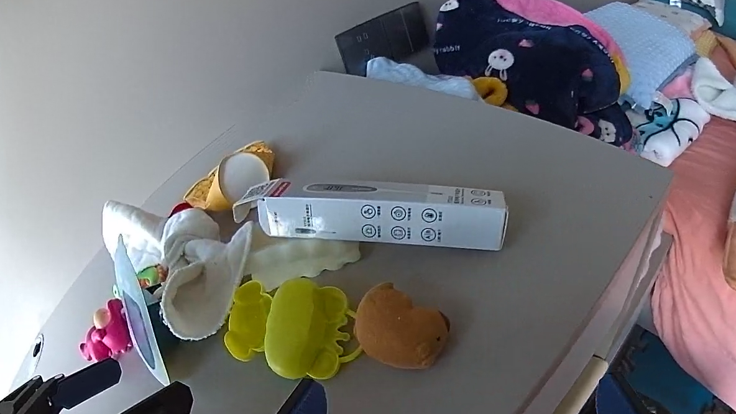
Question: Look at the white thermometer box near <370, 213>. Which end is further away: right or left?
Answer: left

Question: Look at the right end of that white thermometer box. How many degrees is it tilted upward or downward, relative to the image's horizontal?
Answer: 3° down

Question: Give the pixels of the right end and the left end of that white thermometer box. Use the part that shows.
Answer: <507, 222> and <233, 209>

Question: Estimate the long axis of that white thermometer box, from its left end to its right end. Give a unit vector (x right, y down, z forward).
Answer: [0.97, 0.05, -0.22]

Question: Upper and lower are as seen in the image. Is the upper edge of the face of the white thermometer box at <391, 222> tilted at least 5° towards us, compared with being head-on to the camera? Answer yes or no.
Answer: yes

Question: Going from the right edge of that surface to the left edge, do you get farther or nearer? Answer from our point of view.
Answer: farther

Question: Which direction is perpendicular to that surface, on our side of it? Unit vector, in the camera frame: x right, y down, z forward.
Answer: [-0.22, 0.37, -0.90]

